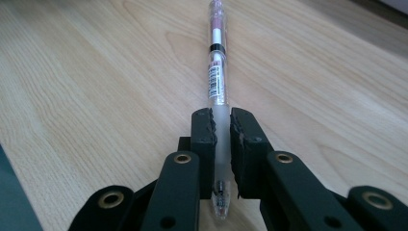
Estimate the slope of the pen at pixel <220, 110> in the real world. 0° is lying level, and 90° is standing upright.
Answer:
3°
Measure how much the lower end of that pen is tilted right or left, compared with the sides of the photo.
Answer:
3° right
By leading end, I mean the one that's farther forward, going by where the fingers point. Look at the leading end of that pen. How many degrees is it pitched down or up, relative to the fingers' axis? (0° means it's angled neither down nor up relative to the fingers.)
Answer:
49° up
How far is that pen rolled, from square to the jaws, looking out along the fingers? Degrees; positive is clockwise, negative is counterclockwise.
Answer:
-1
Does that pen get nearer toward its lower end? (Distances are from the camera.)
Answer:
yes
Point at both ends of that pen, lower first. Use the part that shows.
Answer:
<225, 218> and <215, 0>
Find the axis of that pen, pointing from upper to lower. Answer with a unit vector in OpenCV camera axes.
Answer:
(0.01, 0.91, -0.41)
